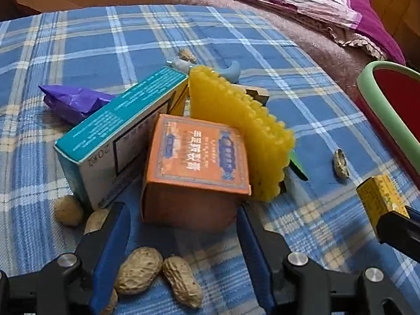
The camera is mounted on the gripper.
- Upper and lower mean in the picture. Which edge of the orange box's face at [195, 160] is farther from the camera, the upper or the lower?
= Upper.
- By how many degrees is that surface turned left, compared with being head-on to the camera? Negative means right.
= -13
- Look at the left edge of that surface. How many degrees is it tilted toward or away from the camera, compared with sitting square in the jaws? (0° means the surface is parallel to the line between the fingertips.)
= 8 degrees toward.
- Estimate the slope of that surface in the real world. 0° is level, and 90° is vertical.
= 1 degree.
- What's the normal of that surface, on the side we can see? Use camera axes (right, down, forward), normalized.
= x=0.22, y=-0.60, z=-0.77
